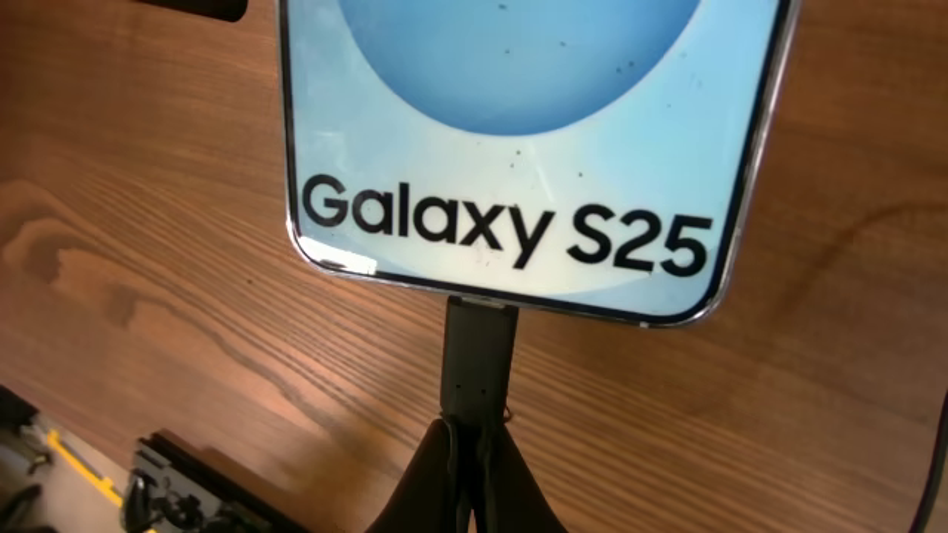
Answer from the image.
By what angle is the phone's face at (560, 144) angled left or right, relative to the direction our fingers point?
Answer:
Left by 13 deg
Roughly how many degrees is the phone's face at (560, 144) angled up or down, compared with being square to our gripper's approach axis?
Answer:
Up by 7 deg
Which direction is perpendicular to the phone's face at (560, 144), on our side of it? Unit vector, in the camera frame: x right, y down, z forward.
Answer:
[-0.21, 0.30, -0.93]
